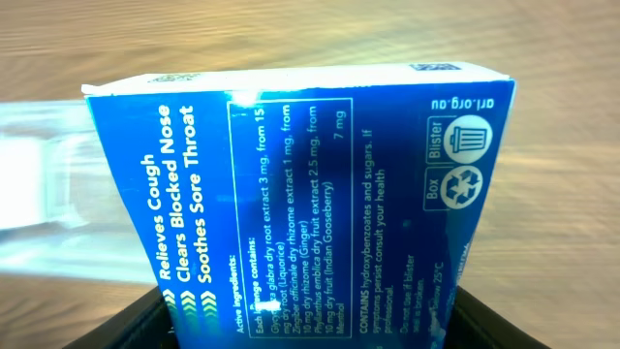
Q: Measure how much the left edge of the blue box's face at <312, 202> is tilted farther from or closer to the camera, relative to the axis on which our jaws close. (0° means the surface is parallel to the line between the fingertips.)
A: Farther from the camera by 2 deg
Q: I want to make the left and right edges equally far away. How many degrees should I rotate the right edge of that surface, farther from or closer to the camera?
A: Turn it farther from the camera by 2 deg
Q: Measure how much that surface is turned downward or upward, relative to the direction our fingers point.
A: Upward by 3 deg
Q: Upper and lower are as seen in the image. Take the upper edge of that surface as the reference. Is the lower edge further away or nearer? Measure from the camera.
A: Further away
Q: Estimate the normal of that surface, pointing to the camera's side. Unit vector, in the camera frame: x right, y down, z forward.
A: x=-0.04, y=0.37, z=-0.93
